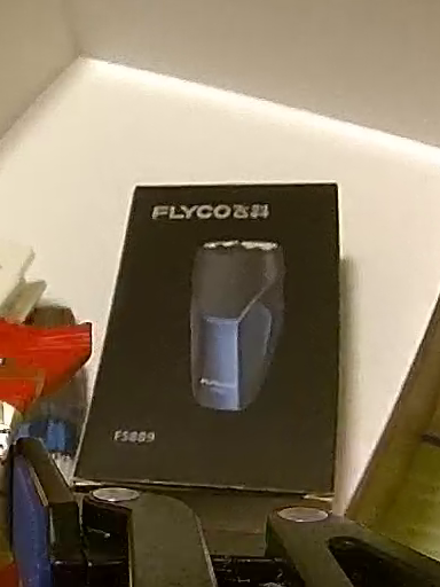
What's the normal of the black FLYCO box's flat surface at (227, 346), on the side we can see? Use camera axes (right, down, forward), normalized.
x=-0.08, y=-0.62, z=-0.78
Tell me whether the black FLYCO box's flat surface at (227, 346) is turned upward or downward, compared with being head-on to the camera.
Up.
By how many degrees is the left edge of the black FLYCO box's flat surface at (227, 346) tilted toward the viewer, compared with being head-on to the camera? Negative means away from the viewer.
-4
